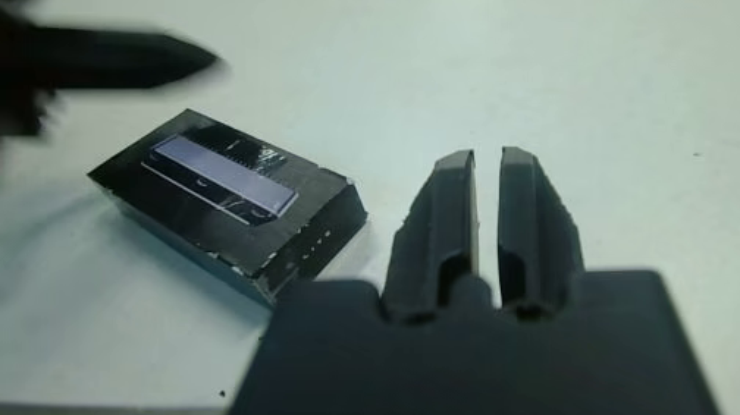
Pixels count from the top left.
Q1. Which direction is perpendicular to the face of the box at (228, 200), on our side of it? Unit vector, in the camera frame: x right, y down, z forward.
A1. [-0.25, -0.60, -0.76]

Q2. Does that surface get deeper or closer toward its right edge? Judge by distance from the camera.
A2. Closer

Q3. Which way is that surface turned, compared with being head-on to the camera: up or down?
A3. Up

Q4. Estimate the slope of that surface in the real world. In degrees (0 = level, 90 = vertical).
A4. 2 deg

